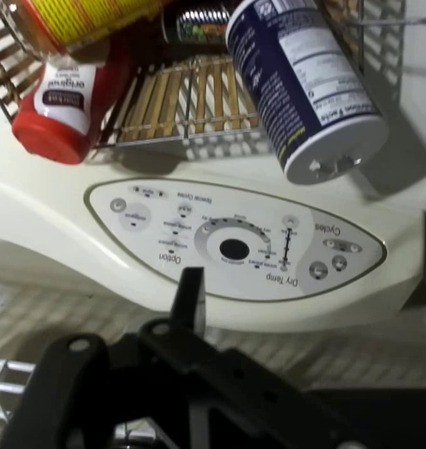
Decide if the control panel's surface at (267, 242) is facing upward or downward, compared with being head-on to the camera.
Up.
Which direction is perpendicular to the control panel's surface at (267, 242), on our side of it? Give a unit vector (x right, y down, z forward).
[0.03, -0.35, -0.94]
